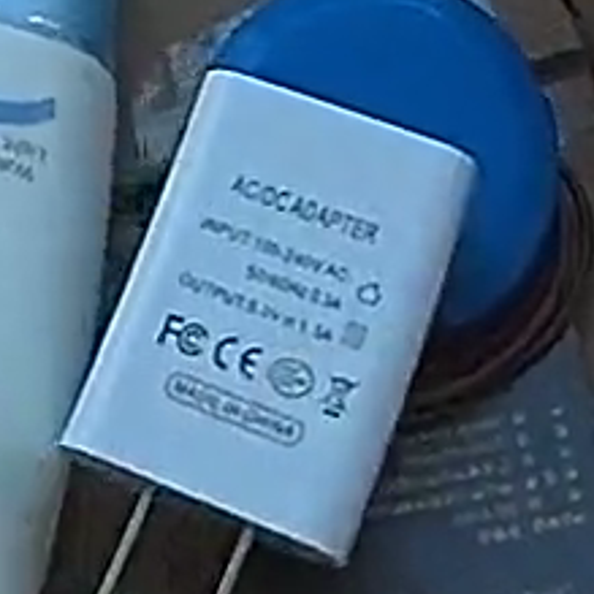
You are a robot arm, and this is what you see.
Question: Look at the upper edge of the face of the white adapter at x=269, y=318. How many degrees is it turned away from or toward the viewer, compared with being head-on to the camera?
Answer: Away by 13 deg.

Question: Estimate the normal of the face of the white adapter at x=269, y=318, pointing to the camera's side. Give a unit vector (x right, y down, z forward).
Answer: [0.00, -0.23, -0.97]

